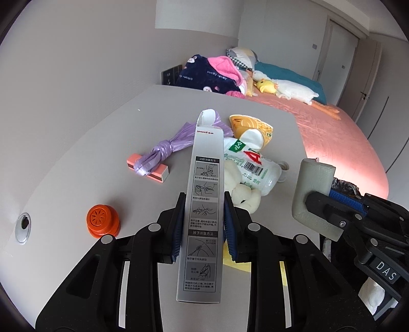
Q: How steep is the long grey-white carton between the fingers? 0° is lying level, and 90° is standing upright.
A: 9 deg.
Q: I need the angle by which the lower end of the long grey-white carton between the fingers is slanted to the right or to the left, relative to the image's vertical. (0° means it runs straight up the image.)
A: 4 deg left.
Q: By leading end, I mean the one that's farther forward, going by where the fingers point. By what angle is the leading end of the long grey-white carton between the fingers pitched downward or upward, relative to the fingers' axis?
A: 40 deg up.
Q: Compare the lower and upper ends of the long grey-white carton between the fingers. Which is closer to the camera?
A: Lower.
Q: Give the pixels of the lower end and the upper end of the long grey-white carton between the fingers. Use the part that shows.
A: (197, 303) and (210, 109)
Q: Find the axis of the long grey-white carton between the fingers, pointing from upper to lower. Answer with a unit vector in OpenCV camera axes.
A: x=-0.06, y=0.83, z=-0.55
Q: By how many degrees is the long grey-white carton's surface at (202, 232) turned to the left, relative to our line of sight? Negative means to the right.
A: -4
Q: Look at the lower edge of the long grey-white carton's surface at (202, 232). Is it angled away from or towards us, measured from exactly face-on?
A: Towards.
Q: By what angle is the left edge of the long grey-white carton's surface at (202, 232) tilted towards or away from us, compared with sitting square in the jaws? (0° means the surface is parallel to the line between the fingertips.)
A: 4 deg towards.
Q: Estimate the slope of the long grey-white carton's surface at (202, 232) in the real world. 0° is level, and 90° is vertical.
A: 9 deg.
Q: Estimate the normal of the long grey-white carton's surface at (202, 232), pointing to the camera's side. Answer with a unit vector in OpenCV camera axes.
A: x=0.08, y=-0.54, z=-0.84
